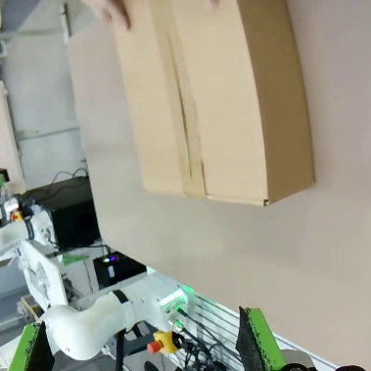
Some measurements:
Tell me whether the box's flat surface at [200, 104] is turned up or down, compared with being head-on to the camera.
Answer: down
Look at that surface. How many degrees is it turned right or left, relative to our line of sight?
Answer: left by 46 degrees
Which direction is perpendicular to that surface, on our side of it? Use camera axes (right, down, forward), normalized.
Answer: (-0.74, 0.25, -0.62)
